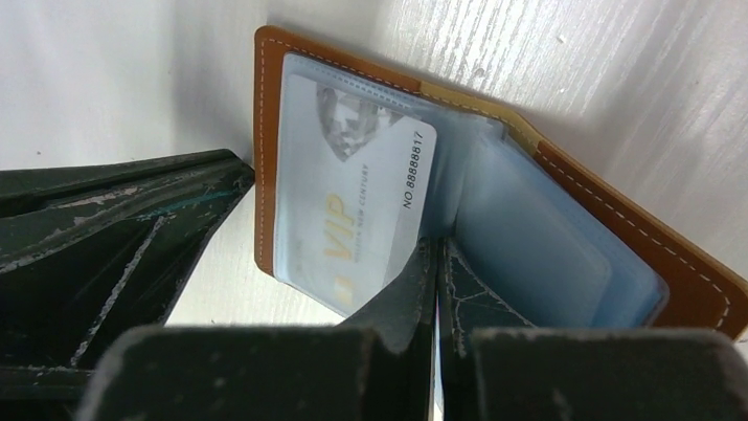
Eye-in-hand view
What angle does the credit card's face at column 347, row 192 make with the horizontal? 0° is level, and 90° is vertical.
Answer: 3°
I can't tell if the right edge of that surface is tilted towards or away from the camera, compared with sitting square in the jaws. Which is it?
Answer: towards the camera
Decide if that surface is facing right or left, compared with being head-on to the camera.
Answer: left
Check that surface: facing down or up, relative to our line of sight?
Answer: down
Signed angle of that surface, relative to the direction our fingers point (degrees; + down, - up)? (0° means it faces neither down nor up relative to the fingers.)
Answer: -27
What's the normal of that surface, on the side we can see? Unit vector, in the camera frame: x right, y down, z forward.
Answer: x=-0.53, y=0.40, z=-0.75
